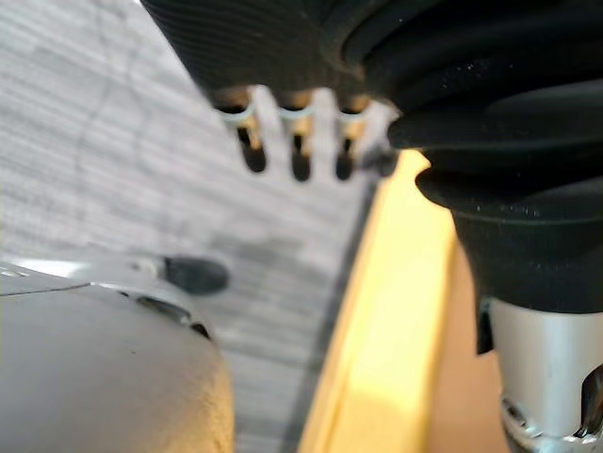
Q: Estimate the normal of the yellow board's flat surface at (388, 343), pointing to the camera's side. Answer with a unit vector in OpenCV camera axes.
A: x=0.28, y=-0.17, z=-0.94
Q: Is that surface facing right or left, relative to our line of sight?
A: Right
